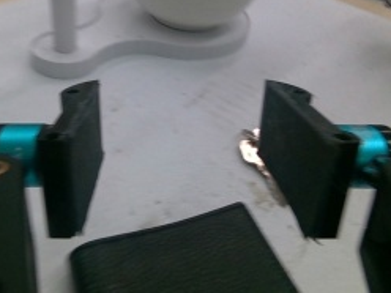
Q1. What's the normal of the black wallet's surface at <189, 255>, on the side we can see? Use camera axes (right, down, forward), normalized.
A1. (0.20, -0.68, -0.71)

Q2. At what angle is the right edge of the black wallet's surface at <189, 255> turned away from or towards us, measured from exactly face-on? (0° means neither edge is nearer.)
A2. Away from us by 13 degrees

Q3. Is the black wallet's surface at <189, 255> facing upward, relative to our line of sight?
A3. Yes

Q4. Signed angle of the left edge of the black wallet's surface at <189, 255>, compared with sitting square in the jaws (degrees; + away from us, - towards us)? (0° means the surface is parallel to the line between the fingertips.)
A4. -7

